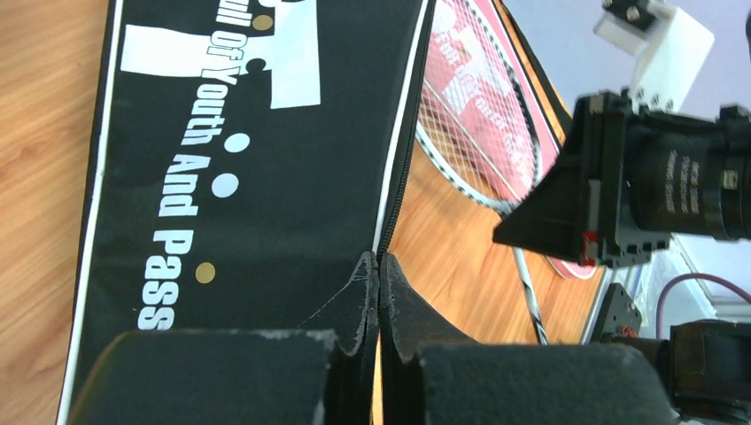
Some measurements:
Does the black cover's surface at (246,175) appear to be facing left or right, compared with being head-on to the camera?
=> left
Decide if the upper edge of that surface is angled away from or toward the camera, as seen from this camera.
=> away
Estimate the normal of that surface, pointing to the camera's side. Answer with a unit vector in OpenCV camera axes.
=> x=-0.20, y=-0.30, z=-0.93
